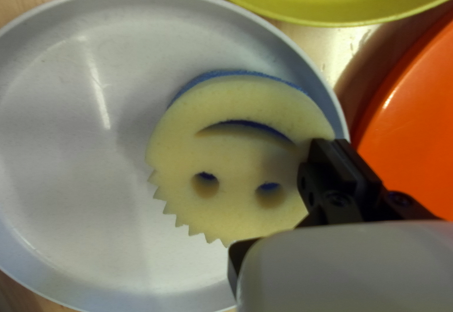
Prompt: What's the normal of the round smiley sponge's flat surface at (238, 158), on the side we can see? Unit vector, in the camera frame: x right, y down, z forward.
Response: (0.00, 0.45, -0.89)

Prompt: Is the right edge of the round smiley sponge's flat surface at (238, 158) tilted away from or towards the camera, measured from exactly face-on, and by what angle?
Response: Away from the camera by 2°.

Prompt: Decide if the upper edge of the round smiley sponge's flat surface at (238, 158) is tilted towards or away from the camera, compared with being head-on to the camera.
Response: Towards the camera.

